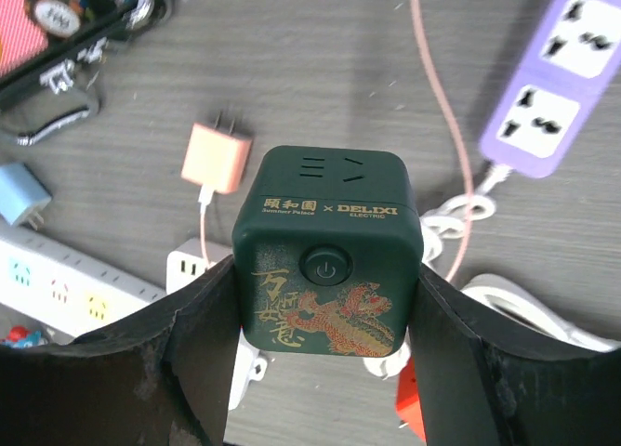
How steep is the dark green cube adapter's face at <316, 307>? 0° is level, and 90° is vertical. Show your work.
Normal (right, down, forward): x=-0.08, y=0.53, z=-0.85
Up: x=-0.28, y=0.34, z=-0.90
Result: 16°
